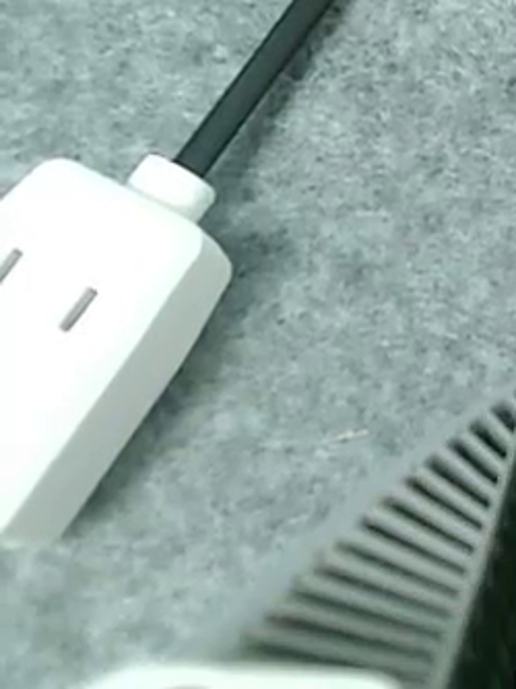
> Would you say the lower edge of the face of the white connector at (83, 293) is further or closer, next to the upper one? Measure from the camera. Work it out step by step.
Normal (right, down, forward): (-0.21, -0.23, -0.95)
Result: closer
